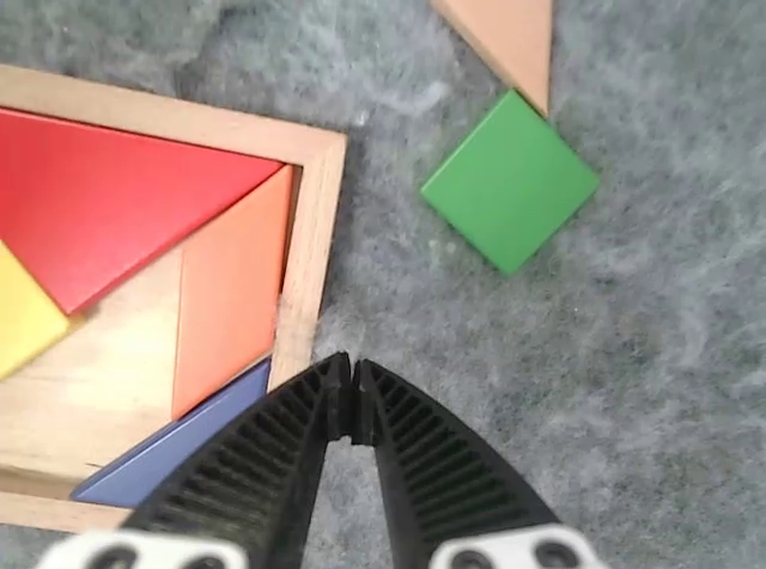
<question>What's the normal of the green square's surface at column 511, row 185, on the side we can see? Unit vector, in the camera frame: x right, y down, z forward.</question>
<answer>(0.05, 0.19, -0.98)</answer>
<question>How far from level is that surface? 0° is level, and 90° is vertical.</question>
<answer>2°</answer>
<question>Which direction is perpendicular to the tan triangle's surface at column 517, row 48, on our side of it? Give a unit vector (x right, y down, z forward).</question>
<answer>(0.04, 0.22, -0.97)</answer>
